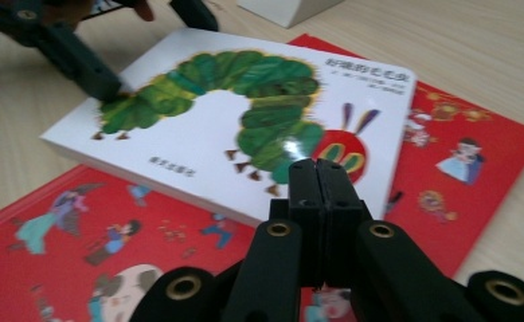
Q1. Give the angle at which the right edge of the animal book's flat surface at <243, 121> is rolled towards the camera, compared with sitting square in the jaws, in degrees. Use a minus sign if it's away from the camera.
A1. 3

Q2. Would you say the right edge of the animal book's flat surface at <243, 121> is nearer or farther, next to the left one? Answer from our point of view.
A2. nearer

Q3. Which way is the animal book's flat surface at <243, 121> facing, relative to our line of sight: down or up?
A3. up

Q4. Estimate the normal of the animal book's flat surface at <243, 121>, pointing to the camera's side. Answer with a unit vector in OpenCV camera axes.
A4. [-0.11, -0.62, -0.78]

